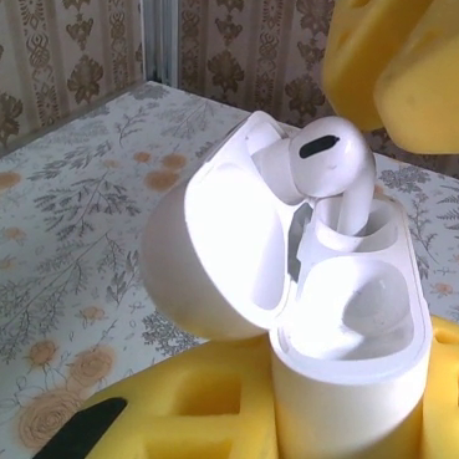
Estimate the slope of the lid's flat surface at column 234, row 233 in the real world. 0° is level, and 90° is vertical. 41 degrees.
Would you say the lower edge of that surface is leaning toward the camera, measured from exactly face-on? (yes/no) Yes.
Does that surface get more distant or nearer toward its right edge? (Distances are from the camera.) More distant.
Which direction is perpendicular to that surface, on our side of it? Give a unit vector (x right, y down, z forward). [0.63, -0.38, -0.68]
